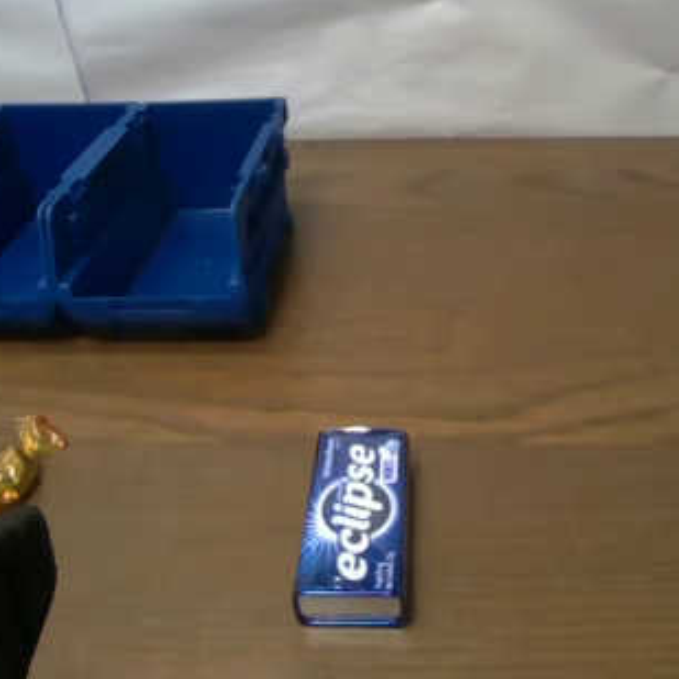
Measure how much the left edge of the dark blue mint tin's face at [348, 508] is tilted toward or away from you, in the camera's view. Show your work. Normal (right, down, forward): (-0.07, -0.76, -0.65)
Result: away by 5°
